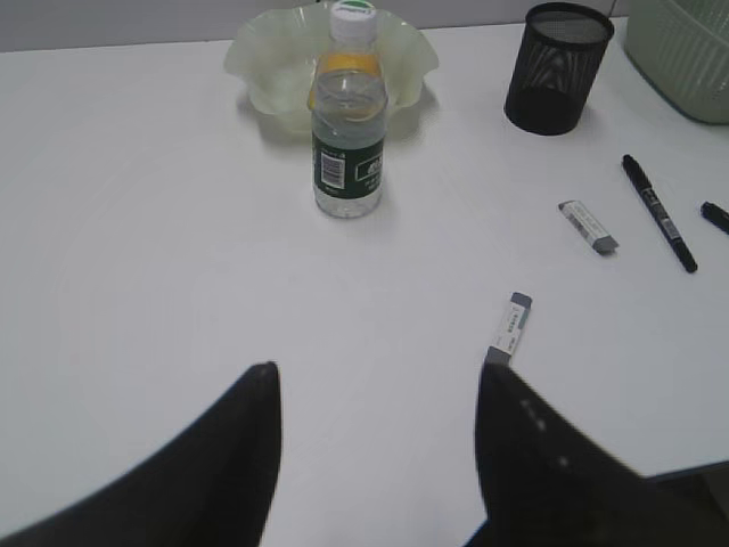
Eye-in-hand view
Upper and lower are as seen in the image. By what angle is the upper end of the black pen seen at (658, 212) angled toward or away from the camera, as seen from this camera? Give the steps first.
Ends: upper (624, 155); lower (694, 271)
Axis, lower to upper (right, down, forward): x=-0.09, y=-0.78, z=0.62
Result: Away by 36°.
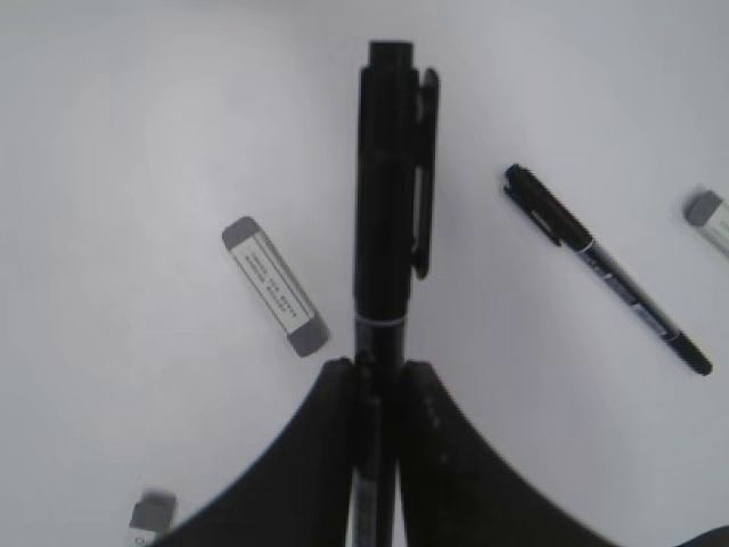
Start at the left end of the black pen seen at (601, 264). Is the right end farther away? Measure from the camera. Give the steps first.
Ends: right (710, 372); left (506, 170)
Axis, left to right (right, down, forward): x=0.73, y=0.65, z=0.21
Result: Yep.
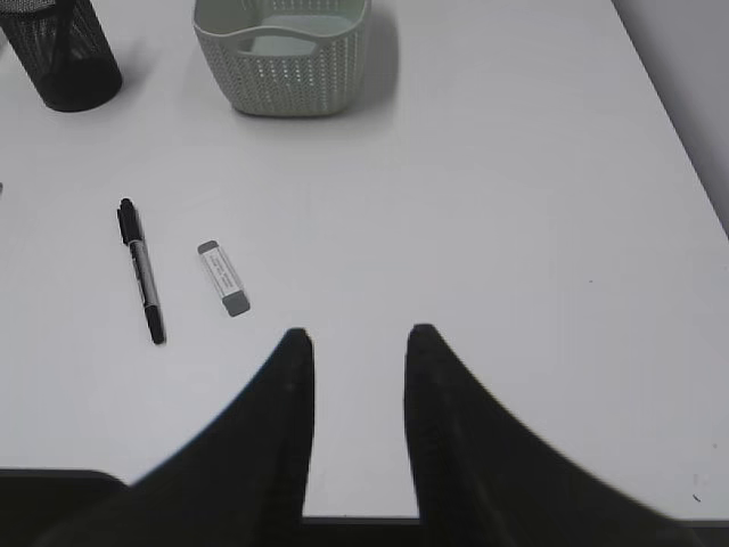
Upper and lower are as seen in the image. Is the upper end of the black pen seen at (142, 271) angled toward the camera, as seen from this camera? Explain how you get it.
Ends: upper (124, 198); lower (161, 343)
Axis, lower to upper (right, down, forward): x=-0.41, y=-0.74, z=0.54
Result: Nope.
